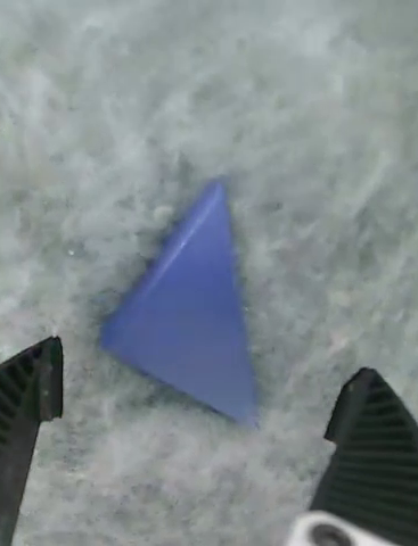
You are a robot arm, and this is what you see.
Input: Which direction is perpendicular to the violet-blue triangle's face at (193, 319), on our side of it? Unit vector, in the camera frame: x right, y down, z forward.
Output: [0.23, 0.41, -0.88]
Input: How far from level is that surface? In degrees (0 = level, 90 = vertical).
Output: 2°
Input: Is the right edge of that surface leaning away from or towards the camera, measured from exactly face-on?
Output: away
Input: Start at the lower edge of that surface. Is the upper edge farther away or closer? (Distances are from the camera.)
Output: closer
